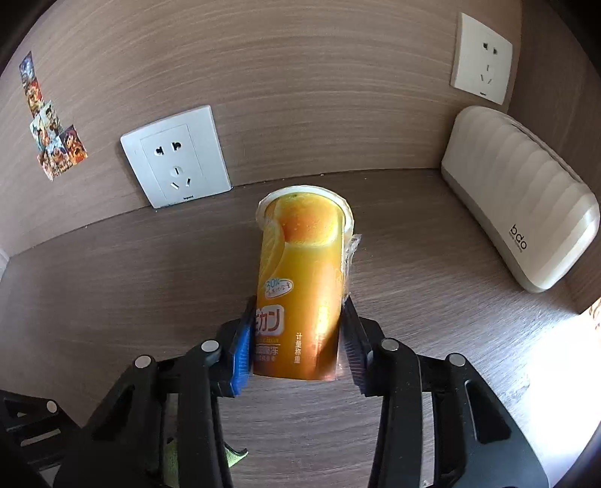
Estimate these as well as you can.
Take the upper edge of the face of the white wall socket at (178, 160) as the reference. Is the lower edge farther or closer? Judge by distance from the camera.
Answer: Farther
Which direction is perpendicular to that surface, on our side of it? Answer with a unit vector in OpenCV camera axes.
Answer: x=0.17, y=0.74, z=-0.65
